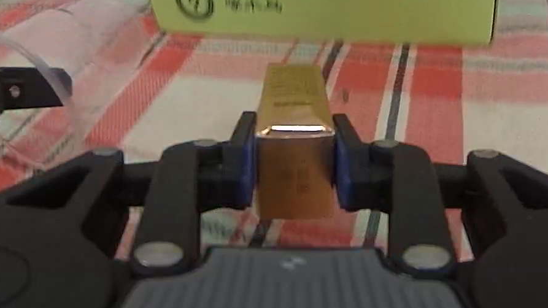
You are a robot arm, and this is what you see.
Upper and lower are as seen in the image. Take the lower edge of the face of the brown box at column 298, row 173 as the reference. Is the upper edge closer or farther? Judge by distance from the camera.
Closer.

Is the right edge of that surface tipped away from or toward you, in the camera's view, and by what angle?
Toward by 2 deg.

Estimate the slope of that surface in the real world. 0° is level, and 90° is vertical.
66 deg.

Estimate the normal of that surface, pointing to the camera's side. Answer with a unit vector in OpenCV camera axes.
x=-0.08, y=0.36, z=-0.93

